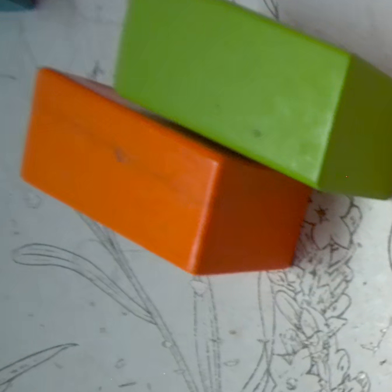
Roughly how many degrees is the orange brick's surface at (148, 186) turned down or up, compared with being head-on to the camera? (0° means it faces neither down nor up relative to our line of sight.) Up by 5°.
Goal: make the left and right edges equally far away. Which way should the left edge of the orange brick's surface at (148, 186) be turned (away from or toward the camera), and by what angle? Turn it toward the camera by 55°.
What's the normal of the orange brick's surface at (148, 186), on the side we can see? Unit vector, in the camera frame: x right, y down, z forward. [-0.78, -0.04, -0.62]
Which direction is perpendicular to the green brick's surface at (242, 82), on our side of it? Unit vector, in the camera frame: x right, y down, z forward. [-0.78, -0.04, -0.63]
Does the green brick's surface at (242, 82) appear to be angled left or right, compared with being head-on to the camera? Left.
